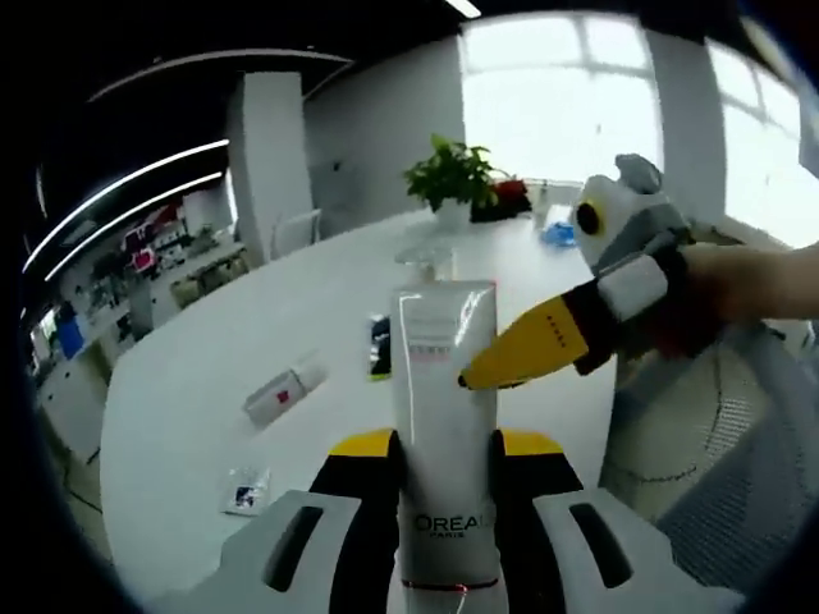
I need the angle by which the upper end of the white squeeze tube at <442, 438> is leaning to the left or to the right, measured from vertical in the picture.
3 degrees to the left
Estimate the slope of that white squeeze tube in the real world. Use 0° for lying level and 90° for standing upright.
46 degrees
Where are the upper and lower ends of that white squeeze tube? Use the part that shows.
<433, 282> and <451, 589>
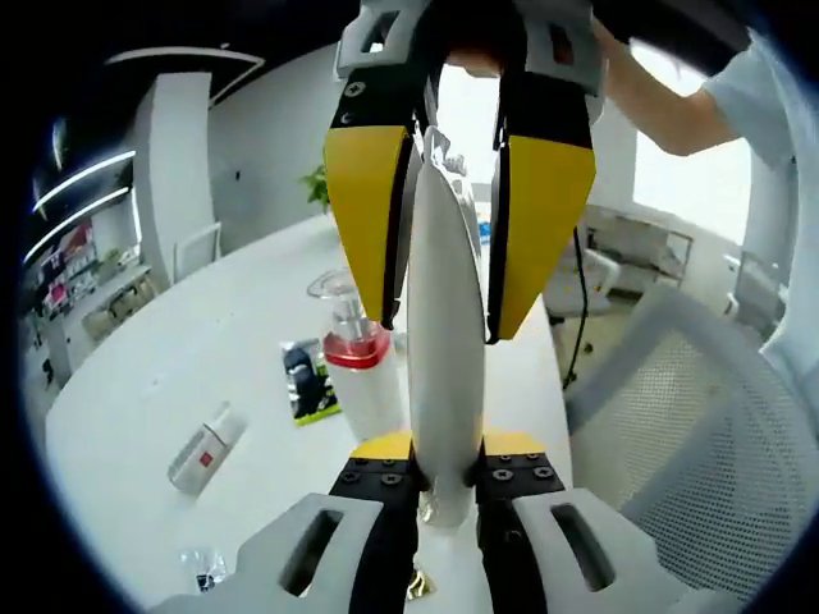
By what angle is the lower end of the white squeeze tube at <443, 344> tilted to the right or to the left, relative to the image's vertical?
2 degrees to the right
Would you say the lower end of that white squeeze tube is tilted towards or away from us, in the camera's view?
away from us
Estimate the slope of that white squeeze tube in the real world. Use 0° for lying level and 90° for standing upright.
78 degrees
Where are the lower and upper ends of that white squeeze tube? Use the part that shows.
<448, 528> and <437, 158>
